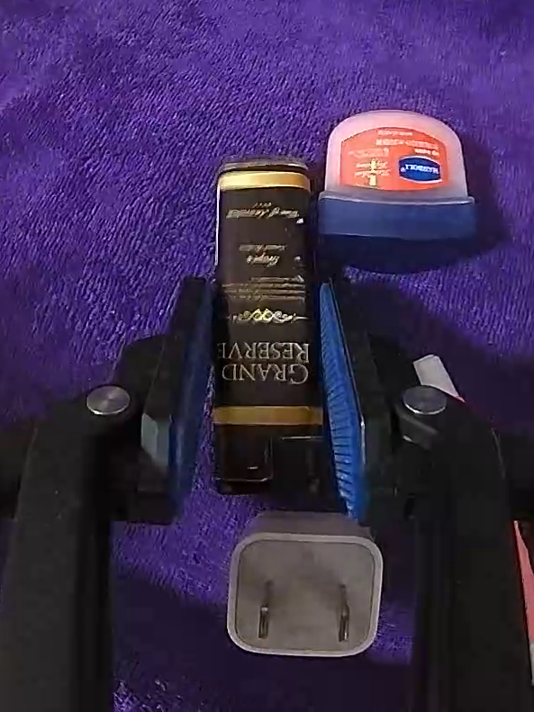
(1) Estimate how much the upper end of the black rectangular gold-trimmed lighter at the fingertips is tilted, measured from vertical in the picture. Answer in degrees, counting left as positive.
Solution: 3
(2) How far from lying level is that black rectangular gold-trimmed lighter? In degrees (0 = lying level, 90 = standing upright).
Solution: 0°
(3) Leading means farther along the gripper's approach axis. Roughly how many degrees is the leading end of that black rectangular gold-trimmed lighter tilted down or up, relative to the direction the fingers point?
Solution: 48° up
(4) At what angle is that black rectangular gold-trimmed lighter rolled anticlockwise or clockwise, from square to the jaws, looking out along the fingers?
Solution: 4° anticlockwise
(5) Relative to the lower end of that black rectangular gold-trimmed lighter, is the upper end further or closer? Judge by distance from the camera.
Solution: further
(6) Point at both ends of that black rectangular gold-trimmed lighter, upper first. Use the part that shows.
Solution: (257, 159) and (274, 492)
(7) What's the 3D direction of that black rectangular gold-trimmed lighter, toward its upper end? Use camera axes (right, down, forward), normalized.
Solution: (-0.05, -0.99, 0.11)
